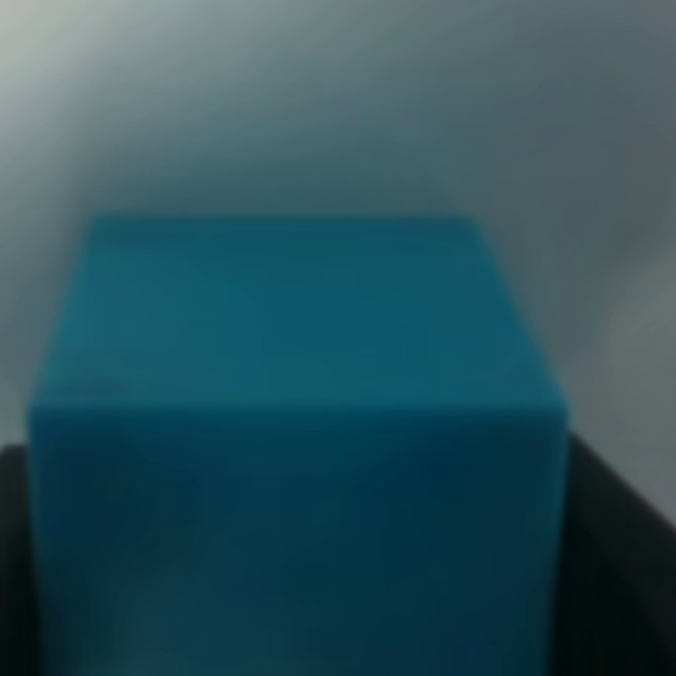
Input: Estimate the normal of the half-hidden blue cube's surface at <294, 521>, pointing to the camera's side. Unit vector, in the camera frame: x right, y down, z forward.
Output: (0.13, 0.38, -0.92)
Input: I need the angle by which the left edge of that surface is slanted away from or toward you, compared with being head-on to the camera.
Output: Toward by 6°.
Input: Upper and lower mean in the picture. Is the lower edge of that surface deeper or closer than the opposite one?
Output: Deeper.
